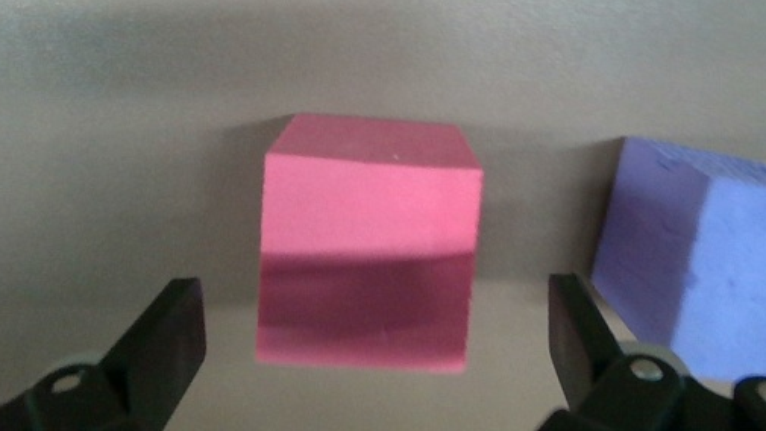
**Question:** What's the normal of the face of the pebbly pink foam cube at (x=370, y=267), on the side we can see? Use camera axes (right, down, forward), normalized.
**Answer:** x=0.01, y=0.36, z=-0.93

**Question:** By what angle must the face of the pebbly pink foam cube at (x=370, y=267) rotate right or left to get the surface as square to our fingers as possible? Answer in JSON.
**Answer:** {"turn": "left", "degrees": 3}

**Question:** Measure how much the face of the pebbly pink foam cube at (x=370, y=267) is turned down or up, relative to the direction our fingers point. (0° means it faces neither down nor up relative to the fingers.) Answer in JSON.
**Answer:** {"direction": "none", "degrees": 0}

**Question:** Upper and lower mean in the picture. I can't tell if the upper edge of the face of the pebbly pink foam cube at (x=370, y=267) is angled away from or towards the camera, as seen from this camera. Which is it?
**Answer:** Towards

